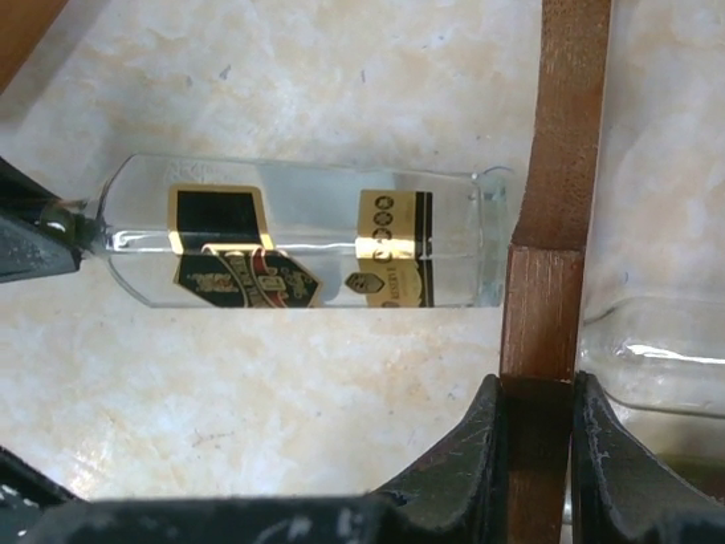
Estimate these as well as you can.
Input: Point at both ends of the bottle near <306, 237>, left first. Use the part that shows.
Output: <35, 229> and <509, 243>
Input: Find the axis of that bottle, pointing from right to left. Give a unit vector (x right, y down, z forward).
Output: (-0.99, -0.01, 0.11)
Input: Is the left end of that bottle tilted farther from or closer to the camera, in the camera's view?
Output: farther
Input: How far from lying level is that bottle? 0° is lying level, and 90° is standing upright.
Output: 15 degrees
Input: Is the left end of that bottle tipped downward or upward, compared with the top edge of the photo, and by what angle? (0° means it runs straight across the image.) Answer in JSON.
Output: {"direction": "up", "degrees": 2}
